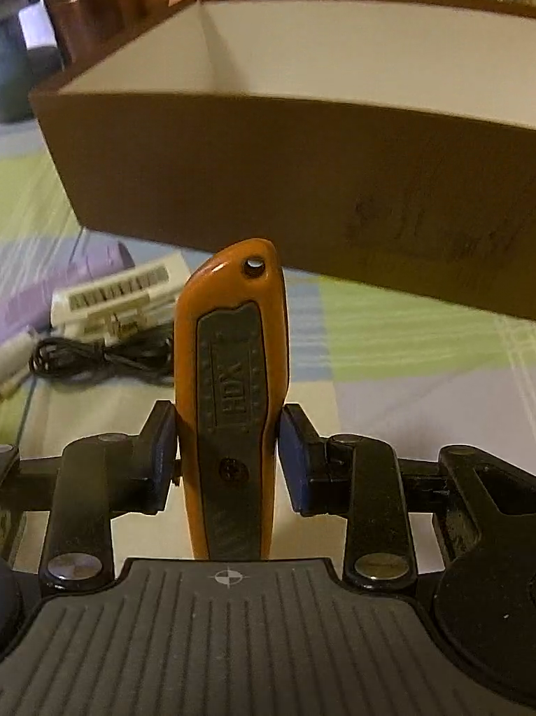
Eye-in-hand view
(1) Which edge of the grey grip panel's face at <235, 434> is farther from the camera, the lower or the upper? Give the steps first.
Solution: Normal (right, down, forward): (0.03, 0.24, -0.97)
Result: the lower edge
